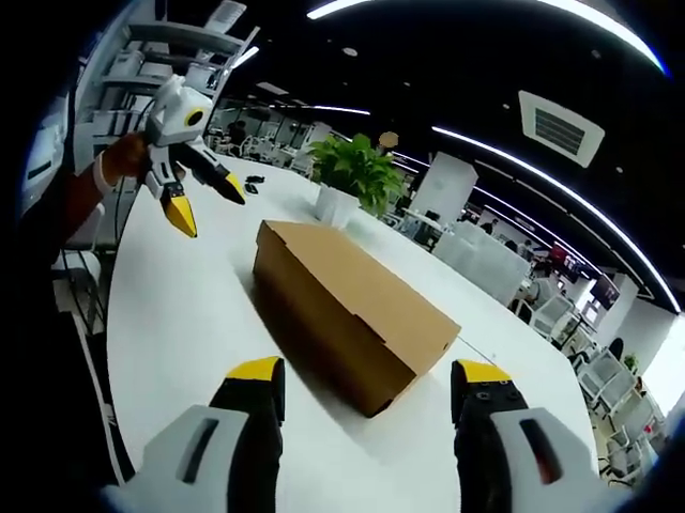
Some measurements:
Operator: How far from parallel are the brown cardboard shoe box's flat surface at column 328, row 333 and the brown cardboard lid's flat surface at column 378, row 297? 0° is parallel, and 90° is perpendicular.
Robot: 88 degrees.
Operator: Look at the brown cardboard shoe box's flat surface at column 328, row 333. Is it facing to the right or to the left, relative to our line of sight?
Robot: To the left.
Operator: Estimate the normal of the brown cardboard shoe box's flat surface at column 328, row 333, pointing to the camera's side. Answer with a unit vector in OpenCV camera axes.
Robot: [-0.70, 0.03, -0.71]
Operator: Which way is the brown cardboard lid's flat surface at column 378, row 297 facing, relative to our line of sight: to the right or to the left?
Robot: To the right.
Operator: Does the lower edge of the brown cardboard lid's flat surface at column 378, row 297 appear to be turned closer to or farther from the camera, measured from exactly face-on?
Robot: Closer to the camera.
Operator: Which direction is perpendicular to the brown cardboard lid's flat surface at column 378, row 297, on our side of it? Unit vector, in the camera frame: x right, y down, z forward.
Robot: [0.39, -0.85, -0.36]
